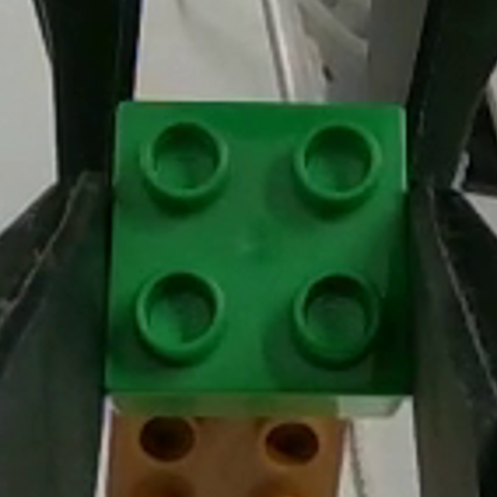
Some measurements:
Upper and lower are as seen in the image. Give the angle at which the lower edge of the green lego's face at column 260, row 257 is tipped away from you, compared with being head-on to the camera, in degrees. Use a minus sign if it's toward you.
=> -12
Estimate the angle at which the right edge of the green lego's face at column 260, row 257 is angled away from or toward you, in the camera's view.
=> 1 degree toward
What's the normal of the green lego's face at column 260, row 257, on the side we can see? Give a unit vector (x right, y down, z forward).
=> x=-0.02, y=-0.22, z=-0.98
